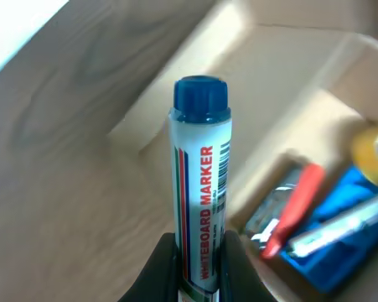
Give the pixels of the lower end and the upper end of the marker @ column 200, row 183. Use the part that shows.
column 198, row 301 and column 202, row 75
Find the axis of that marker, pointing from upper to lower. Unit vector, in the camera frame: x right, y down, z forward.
(0.00, 0.92, 0.40)
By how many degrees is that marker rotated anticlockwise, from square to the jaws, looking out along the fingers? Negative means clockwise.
0
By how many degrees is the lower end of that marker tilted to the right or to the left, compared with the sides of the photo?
left by 1°
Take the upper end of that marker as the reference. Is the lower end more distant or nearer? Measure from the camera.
more distant
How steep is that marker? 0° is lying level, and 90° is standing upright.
33°
